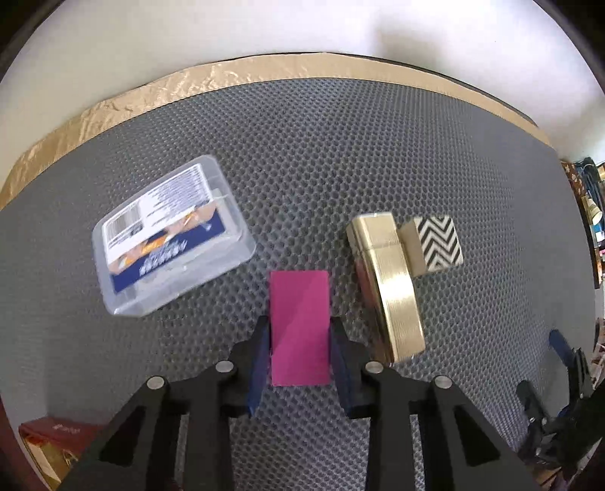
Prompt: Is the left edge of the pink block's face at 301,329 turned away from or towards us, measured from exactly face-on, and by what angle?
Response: 2 deg towards

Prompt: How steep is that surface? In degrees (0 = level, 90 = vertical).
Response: 2 deg

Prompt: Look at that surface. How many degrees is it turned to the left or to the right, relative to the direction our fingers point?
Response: 1 deg right

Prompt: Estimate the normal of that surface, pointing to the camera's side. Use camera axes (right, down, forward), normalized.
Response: x=0.04, y=-0.23, z=-0.97

